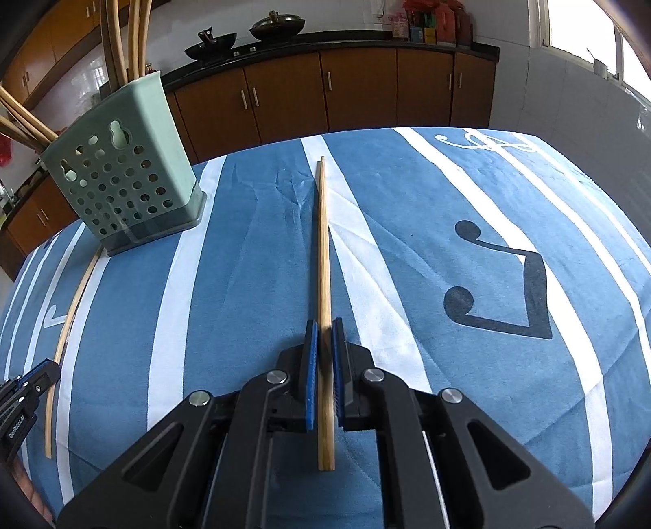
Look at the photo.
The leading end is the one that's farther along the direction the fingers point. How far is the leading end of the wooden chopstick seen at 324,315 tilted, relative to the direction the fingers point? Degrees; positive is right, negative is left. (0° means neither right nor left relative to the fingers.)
-1
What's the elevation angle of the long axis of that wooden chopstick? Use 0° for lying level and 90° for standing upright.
0 degrees
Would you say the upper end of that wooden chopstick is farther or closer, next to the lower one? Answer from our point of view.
Farther
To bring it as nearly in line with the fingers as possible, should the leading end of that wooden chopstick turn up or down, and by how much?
Turn it down by 35 degrees
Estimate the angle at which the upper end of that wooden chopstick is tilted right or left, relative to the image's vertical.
Left by 1 degree
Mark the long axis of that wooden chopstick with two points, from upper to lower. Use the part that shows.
322,157 and 327,470
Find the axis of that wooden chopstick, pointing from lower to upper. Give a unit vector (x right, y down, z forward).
x=-0.02, y=-0.76, z=0.64
